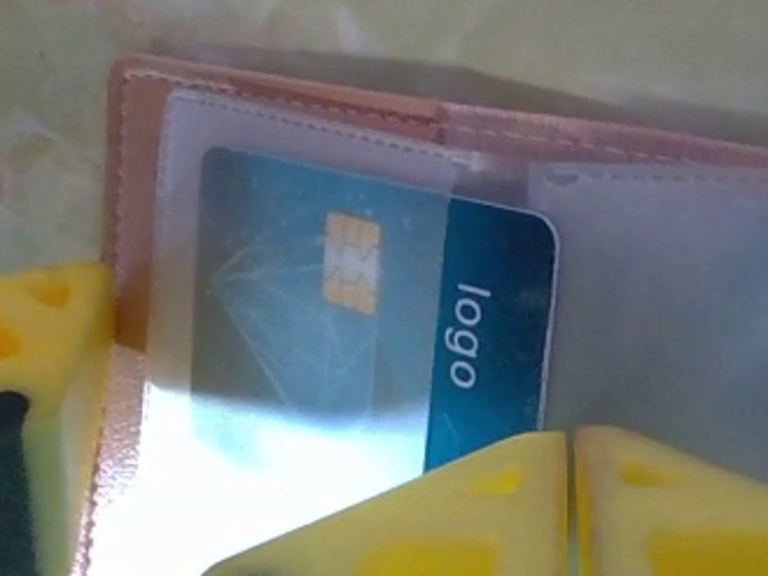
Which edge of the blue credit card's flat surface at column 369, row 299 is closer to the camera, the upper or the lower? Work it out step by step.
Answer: Normal (right, down, forward): (-0.57, 0.15, -0.81)
Result: Upper
